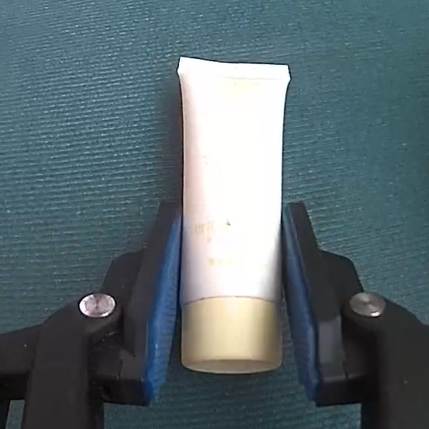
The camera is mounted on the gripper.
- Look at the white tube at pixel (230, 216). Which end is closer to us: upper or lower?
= lower
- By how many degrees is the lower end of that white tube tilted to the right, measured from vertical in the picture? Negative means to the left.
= 0
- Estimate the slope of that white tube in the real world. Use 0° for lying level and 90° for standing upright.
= 0°
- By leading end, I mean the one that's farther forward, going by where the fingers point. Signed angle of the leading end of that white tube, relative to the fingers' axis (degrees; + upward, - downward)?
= 38
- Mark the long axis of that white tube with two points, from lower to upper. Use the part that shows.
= (229, 372) and (231, 58)
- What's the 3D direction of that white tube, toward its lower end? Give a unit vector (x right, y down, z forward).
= x=-0.02, y=0.92, z=-0.39
